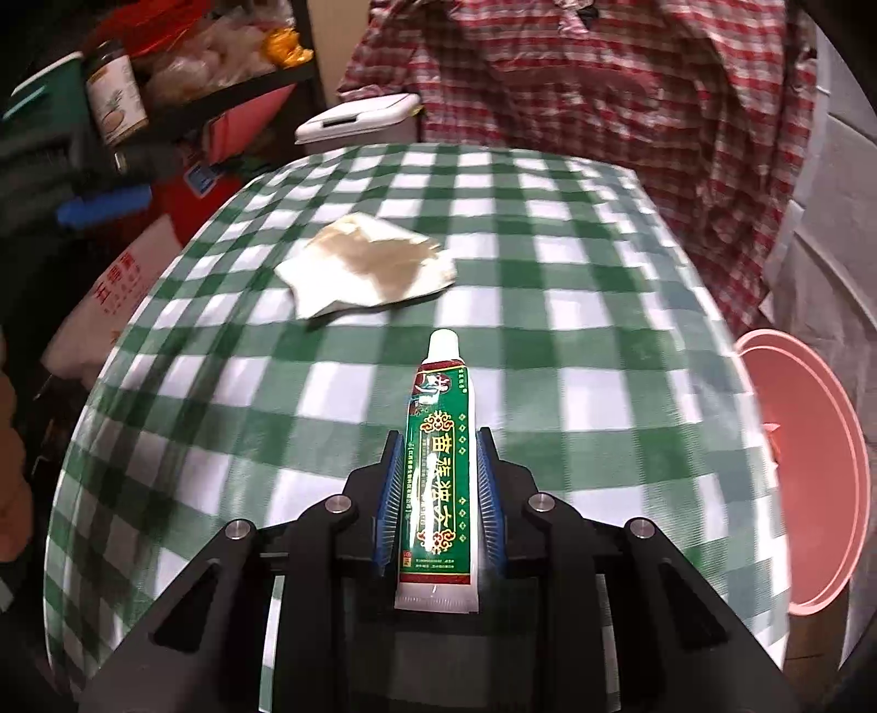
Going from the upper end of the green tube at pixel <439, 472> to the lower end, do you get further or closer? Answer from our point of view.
Closer
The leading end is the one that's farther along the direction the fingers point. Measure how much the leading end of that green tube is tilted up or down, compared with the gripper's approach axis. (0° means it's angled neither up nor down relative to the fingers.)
Up by 38°
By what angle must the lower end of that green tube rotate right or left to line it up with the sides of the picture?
Turn it right by 1°
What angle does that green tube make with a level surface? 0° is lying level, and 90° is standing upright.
1°
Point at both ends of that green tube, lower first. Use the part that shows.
<435, 613> and <442, 329>
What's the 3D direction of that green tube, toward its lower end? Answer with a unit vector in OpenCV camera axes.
x=-0.02, y=0.79, z=-0.61
